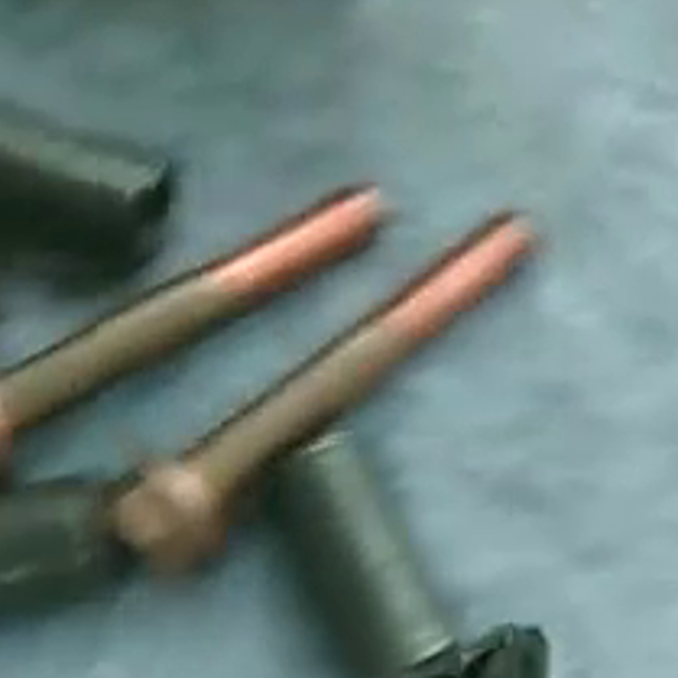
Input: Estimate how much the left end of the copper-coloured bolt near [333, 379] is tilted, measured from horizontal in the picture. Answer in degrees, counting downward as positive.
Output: 38
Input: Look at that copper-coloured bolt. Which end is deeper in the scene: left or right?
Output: The right end
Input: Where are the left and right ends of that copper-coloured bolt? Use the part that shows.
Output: [127, 543] and [527, 225]
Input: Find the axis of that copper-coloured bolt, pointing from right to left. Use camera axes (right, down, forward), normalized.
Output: (-0.76, 0.62, -0.19)
